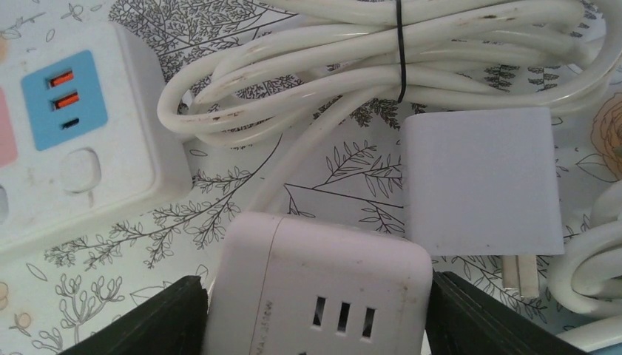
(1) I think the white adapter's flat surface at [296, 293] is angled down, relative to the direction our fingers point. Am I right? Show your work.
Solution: Normal (right, down, forward): (-0.13, -0.15, -0.98)
Fingers: (0.04, -0.42, 0.91)
Result: No
